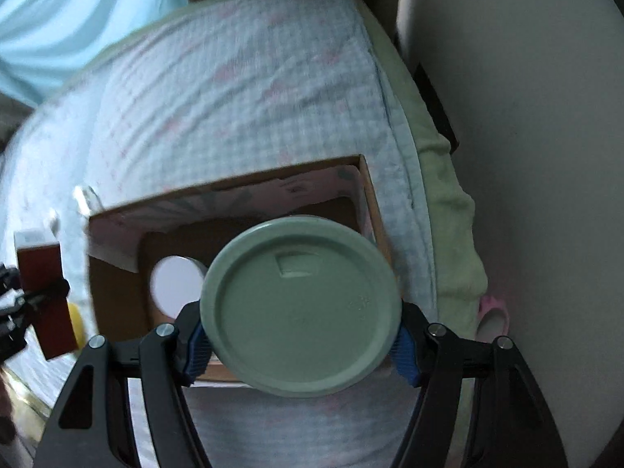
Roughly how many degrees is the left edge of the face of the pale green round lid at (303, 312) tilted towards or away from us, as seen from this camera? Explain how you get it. Normal (right, down, forward): [0.03, 0.03, -1.00]
Result: 0°.
